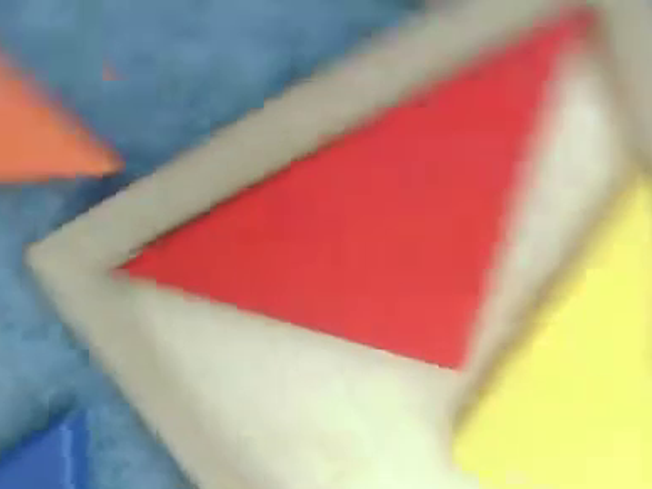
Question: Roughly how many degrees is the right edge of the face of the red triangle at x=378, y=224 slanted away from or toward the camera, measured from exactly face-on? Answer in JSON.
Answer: {"direction": "toward", "degrees": 9}

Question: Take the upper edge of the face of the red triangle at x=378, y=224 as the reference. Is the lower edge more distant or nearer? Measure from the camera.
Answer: more distant

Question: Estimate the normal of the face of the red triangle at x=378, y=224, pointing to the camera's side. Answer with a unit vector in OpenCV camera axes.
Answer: (-0.21, 0.20, -0.96)

